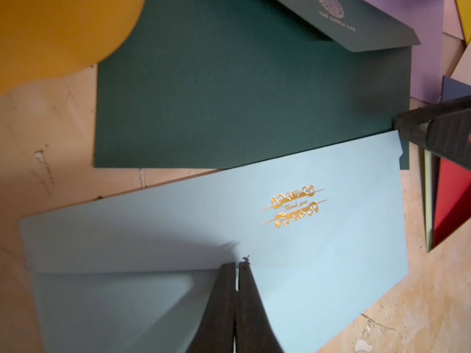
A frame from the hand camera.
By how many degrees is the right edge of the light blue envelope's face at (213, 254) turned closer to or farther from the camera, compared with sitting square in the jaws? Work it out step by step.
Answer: Normal (right, down, forward): x=0.46, y=0.10, z=-0.88
Line between the fingertips: x=1.00, y=-0.01, z=0.02
Result: Farther by 26 deg
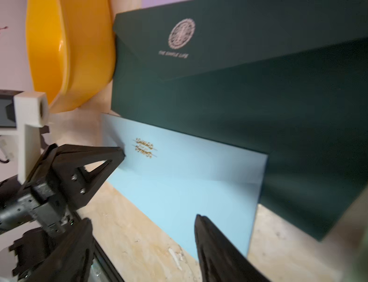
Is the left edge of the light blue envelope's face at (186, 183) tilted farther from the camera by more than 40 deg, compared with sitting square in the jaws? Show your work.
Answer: Normal (right, down, forward): x=-0.58, y=0.18, z=-0.80
Line between the fingertips: x=0.97, y=0.00, z=0.24
Result: Yep
